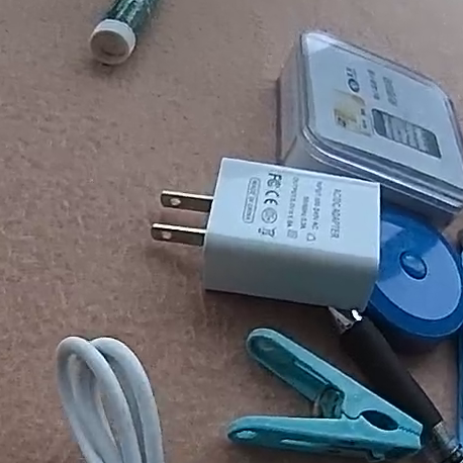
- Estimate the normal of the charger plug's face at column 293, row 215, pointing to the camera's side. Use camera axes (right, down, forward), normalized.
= (0.05, -0.62, -0.79)
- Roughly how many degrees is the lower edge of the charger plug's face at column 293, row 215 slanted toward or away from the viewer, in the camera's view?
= 40 degrees toward.
